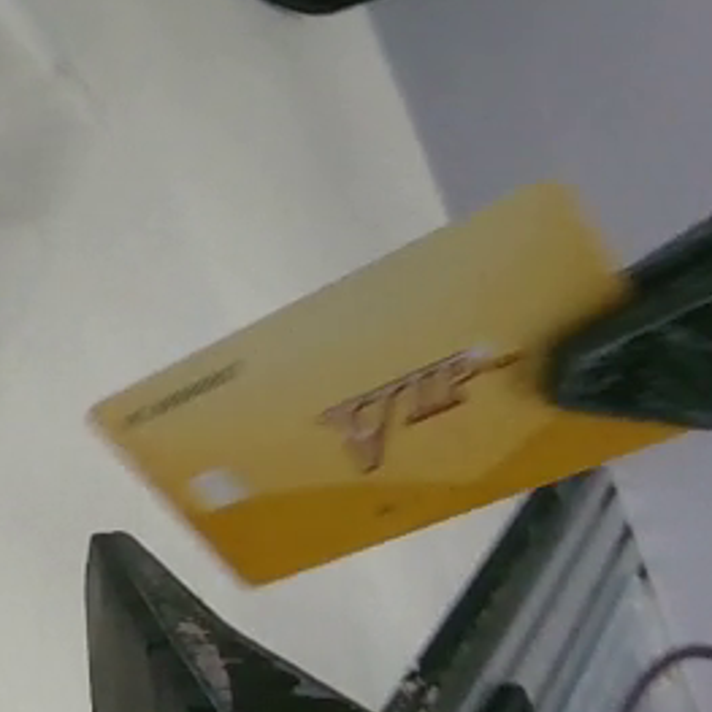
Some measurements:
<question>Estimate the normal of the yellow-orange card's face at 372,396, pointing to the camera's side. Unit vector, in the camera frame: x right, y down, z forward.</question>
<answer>x=-0.01, y=0.58, z=-0.81</answer>
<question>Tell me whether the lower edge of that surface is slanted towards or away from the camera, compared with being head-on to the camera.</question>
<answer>Away</answer>
